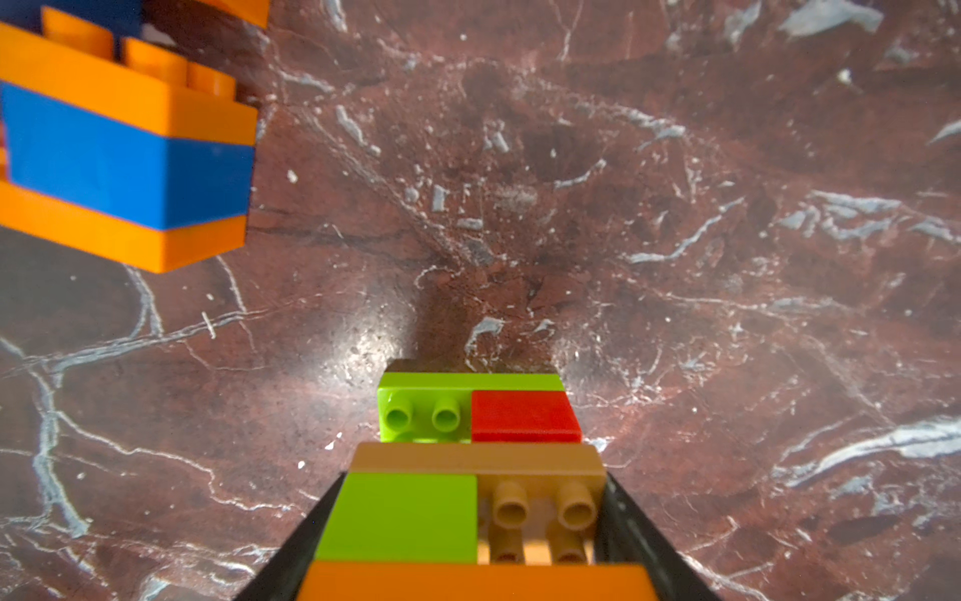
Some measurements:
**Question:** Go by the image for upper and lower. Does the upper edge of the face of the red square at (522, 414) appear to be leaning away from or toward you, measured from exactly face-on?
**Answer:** away from me

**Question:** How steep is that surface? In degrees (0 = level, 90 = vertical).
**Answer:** 85 deg

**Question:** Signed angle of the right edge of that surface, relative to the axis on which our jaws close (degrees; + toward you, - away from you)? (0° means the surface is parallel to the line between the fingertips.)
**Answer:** 0

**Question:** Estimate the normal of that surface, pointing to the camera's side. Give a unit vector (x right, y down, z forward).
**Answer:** [0.01, -0.91, -0.42]

